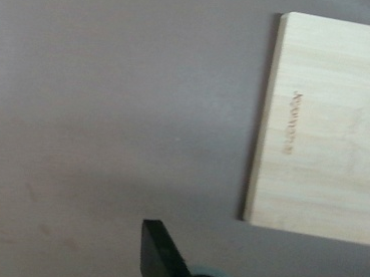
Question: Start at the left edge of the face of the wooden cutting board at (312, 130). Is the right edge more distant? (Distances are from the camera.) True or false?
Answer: True

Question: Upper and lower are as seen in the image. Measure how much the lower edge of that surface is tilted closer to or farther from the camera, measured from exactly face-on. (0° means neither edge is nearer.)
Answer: 7 deg farther from the camera

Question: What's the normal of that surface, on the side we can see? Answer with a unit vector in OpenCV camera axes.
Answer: (0.33, 0.13, -0.94)

